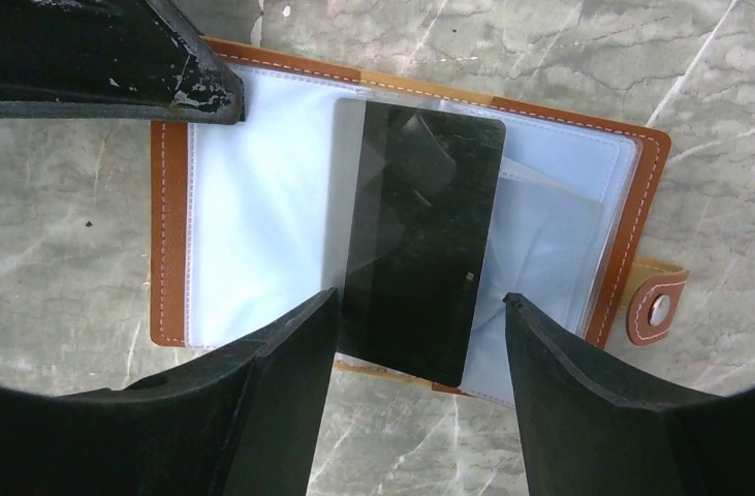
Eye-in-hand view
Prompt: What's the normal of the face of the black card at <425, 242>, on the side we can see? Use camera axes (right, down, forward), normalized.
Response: [-0.31, 0.21, -0.93]

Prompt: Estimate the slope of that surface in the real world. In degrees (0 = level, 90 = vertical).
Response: 10 deg

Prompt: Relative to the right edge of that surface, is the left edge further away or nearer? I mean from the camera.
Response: further away

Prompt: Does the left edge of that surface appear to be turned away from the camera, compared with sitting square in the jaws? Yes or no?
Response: yes

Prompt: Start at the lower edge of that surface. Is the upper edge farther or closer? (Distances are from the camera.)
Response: closer

